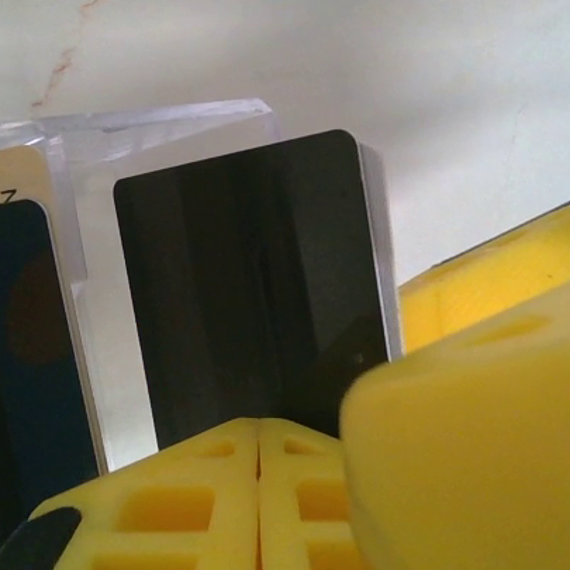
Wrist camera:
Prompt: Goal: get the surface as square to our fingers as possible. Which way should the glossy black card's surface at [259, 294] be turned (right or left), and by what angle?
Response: turn it right by 29 degrees

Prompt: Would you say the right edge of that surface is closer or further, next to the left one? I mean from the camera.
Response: closer

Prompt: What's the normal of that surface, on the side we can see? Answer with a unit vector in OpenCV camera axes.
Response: x=-0.41, y=0.13, z=-0.90

